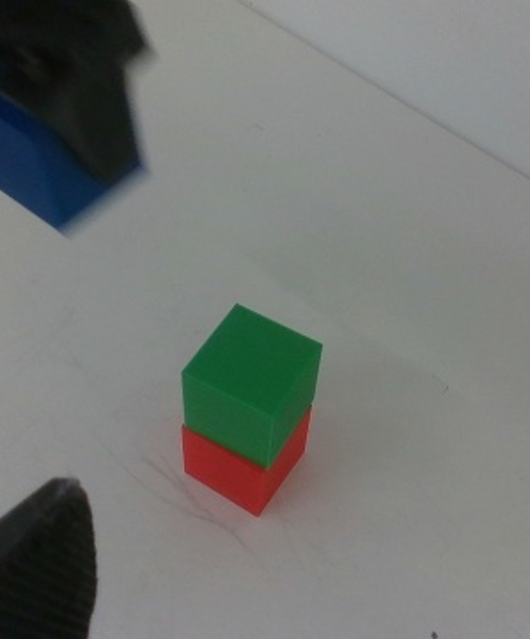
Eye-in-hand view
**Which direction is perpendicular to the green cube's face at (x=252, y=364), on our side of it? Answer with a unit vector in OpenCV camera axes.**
x=0.07, y=-0.62, z=-0.78

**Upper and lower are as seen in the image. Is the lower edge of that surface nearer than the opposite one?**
yes

